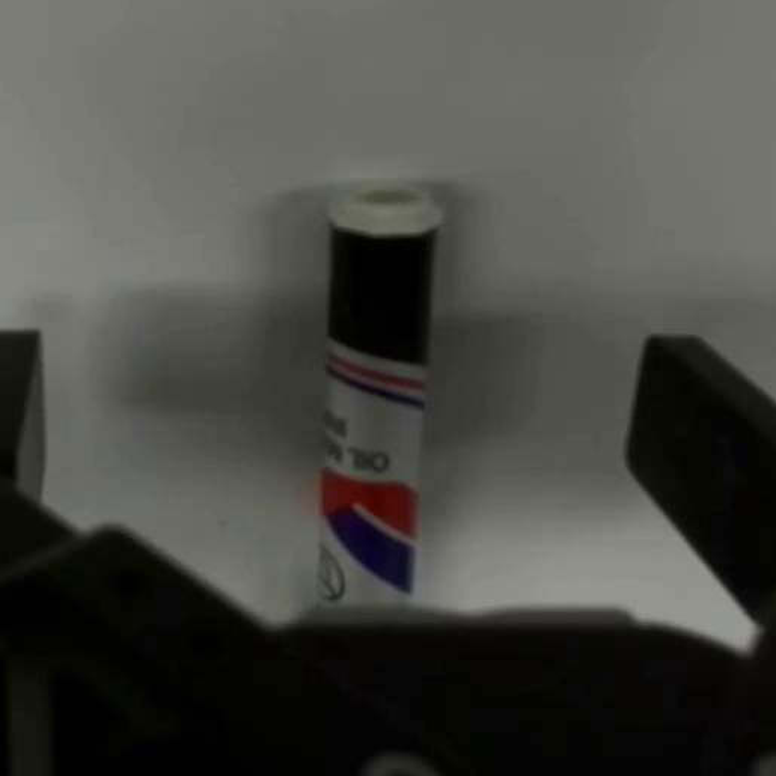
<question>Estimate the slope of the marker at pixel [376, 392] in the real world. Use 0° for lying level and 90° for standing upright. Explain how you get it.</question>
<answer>Ends: upper [386, 186]; lower [365, 608]
Axis, lower to upper (right, down, forward): x=0.06, y=-0.91, z=-0.40
Up: x=0.18, y=0.43, z=-0.89
Result: 1 degree.</answer>
